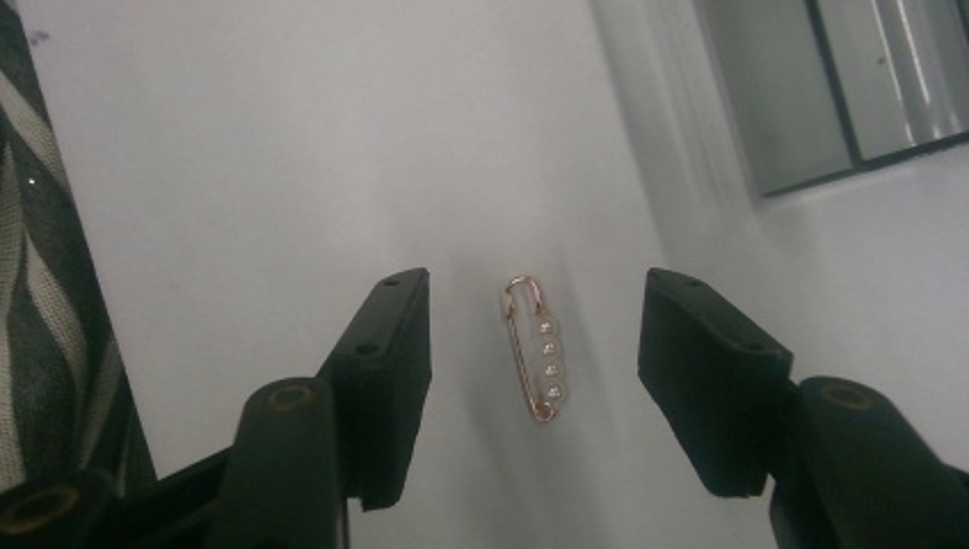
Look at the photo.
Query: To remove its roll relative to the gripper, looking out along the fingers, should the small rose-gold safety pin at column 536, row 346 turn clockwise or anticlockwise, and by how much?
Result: Turn it 12° clockwise.
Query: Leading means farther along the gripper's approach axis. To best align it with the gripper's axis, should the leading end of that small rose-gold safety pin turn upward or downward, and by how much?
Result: Turn it 71° down.
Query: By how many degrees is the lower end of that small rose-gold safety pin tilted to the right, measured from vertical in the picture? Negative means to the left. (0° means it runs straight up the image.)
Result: 12
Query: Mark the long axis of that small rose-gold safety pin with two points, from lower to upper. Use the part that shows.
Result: column 551, row 421 and column 521, row 275
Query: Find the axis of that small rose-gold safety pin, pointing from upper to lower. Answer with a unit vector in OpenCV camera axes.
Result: x=0.20, y=0.98, z=-0.01
